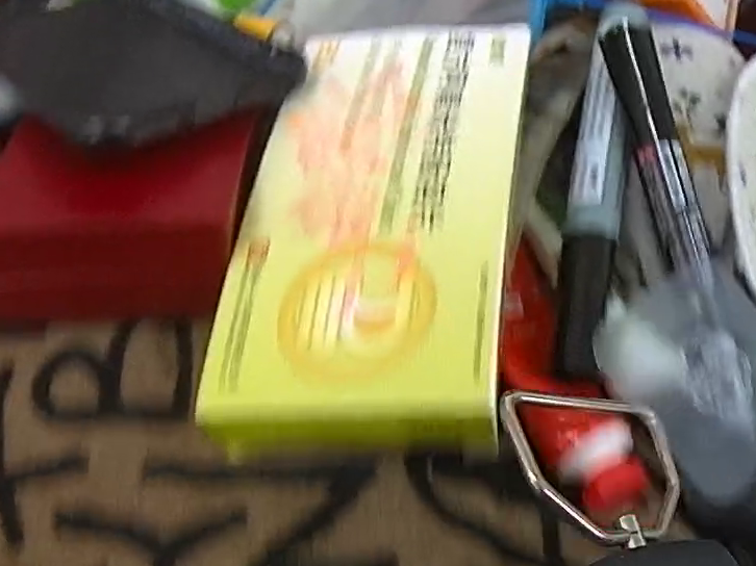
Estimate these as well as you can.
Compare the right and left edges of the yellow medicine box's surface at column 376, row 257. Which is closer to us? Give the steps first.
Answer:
Normal (right, down, forward): x=-0.17, y=-0.52, z=-0.84
Result: Right
